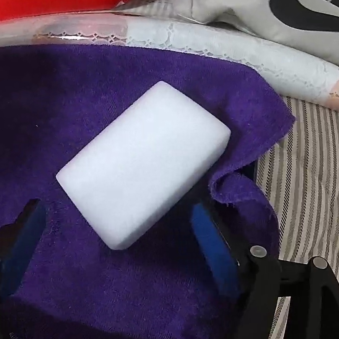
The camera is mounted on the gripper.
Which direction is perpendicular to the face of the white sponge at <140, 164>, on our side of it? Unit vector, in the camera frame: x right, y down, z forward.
[-0.04, -0.30, -0.95]

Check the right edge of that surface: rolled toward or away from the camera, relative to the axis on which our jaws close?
Toward

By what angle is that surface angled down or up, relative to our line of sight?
Up by 19°

